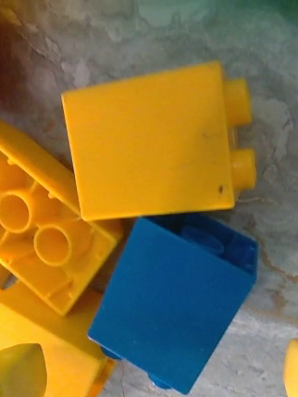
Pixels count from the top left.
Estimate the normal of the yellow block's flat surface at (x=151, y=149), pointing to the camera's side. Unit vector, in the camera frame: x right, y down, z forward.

x=-0.28, y=0.17, z=-0.94

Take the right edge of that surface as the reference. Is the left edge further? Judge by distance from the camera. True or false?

True

